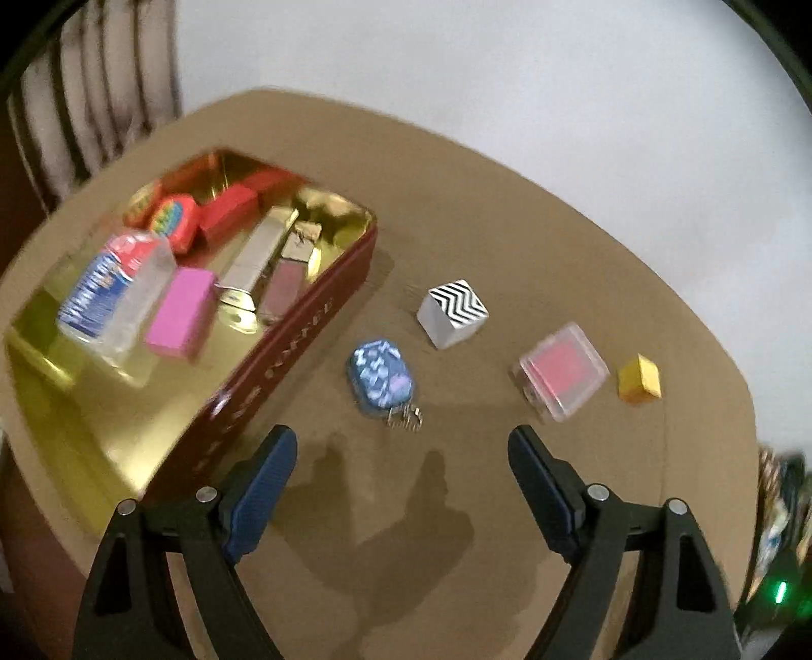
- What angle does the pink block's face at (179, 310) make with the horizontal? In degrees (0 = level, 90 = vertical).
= 2 deg
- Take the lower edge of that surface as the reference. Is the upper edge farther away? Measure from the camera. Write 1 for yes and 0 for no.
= 1
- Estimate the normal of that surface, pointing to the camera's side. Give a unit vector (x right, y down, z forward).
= (0.21, -0.46, -0.86)
